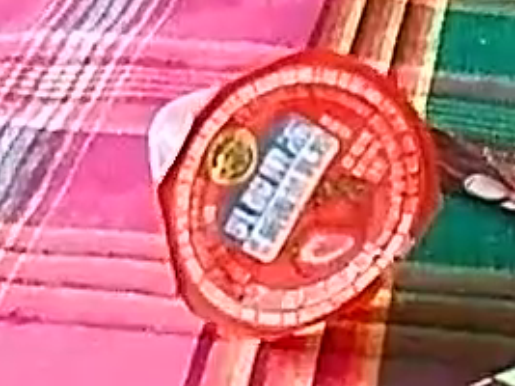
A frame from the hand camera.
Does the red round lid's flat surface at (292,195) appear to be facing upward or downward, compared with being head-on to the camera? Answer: Down
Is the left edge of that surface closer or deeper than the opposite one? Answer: Closer
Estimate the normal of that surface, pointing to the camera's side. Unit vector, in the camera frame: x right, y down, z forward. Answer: (0.32, 0.21, -0.92)
